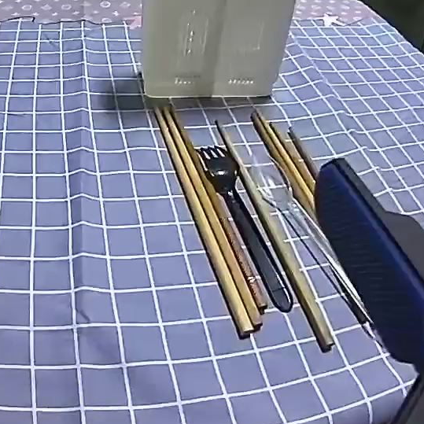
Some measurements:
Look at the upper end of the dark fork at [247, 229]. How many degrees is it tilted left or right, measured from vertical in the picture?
26 deg left

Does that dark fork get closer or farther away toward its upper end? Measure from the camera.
Farther away

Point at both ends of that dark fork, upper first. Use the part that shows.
[206, 144] and [287, 312]

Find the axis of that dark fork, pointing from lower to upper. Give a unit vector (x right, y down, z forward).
[-0.33, -0.76, 0.57]

